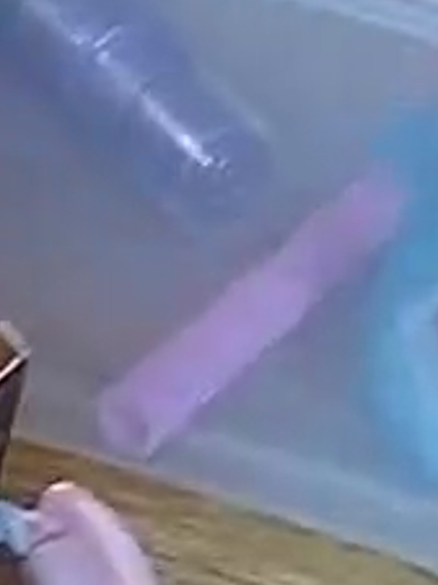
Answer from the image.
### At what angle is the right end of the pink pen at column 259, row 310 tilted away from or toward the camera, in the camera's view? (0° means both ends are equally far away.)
Toward the camera by 36 deg.

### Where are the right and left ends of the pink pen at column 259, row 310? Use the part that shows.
column 410, row 173 and column 104, row 445

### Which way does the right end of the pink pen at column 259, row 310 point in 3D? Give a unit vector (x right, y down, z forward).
x=0.61, y=-0.54, z=-0.59

